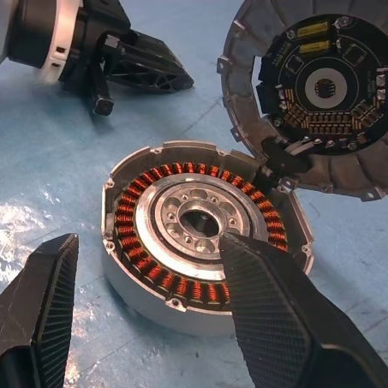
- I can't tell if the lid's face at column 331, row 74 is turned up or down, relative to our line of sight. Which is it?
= Down.
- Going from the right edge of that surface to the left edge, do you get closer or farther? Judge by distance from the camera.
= Farther.
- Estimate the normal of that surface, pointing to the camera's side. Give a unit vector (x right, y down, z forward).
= x=-0.65, y=0.53, z=-0.55
